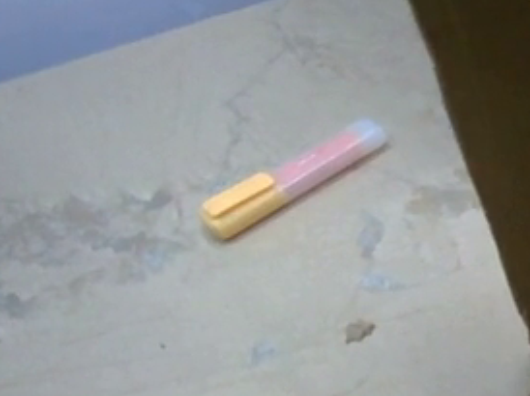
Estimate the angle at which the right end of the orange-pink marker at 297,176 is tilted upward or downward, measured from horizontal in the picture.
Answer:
28° up.
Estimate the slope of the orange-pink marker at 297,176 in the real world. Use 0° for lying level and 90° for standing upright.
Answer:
3°.
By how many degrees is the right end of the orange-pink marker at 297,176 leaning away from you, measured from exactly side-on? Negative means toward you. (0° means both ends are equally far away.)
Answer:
15
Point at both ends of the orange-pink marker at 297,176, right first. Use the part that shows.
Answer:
383,131 and 206,225
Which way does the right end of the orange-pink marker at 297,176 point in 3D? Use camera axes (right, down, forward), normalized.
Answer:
[0.82, -0.53, 0.21]
